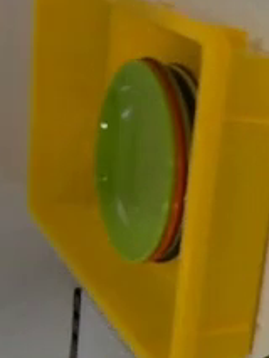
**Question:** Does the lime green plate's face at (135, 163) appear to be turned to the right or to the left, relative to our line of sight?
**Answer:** To the left

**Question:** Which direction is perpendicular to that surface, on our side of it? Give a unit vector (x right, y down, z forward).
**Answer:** (-0.94, -0.03, -0.33)

